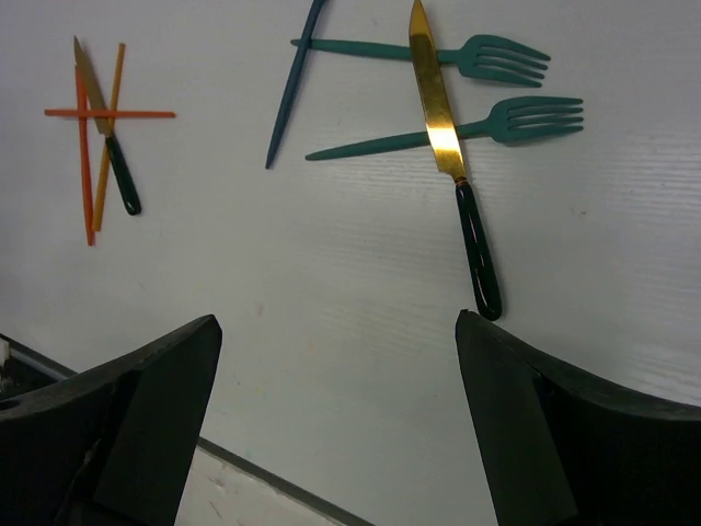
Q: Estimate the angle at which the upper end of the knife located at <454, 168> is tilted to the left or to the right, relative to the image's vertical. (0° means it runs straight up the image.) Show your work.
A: Ends: upper <407, 4>; lower <497, 319>
Result: 16 deg left
